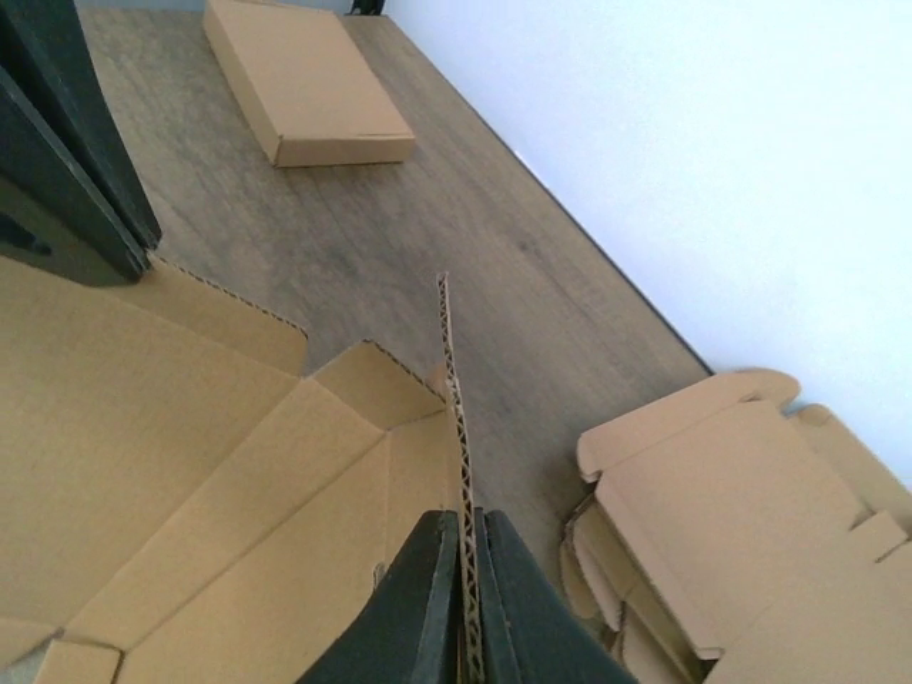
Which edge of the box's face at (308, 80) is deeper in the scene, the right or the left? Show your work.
Normal (right, down, forward): [0.39, -0.54, -0.75]
Result: Right.
